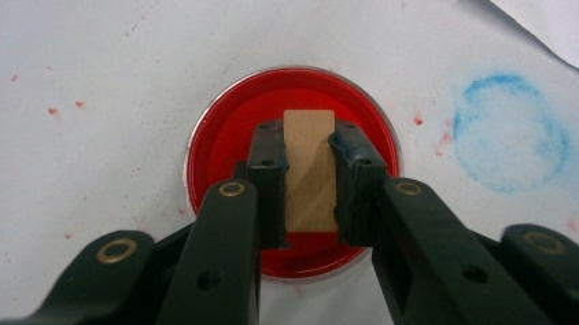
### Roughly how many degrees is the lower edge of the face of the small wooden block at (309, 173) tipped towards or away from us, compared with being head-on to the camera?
0 degrees

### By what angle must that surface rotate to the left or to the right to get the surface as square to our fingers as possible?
turn it 1 degree right

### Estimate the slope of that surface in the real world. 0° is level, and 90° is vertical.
6 degrees

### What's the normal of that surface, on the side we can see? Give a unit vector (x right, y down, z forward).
(-0.02, -0.03, -1.00)

